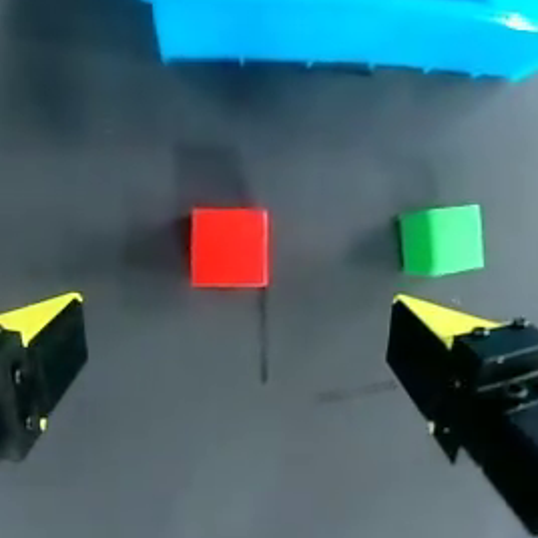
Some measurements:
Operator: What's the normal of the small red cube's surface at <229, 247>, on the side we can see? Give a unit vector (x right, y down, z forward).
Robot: (0.18, 0.03, -0.98)
